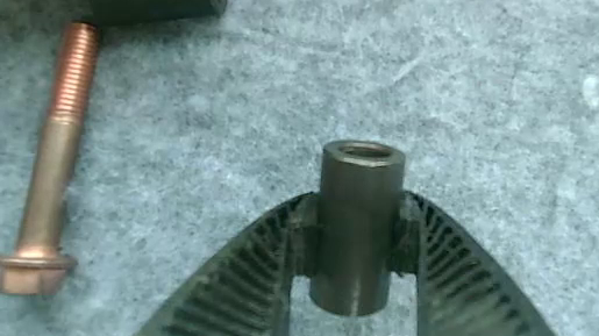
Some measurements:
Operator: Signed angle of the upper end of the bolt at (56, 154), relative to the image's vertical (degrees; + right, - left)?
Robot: 12
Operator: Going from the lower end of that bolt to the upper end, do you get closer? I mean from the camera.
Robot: No
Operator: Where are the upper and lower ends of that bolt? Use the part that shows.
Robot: (85, 23) and (26, 294)
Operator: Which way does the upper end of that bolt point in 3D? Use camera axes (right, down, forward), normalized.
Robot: x=0.08, y=-0.98, z=0.15
